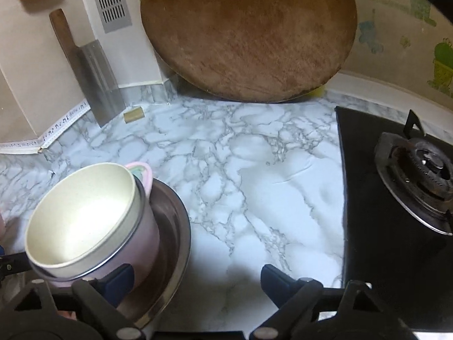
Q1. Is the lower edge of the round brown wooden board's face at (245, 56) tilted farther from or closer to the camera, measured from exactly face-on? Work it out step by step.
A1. Normal (right, down, forward): [-0.19, 0.70, -0.69]
Result: farther

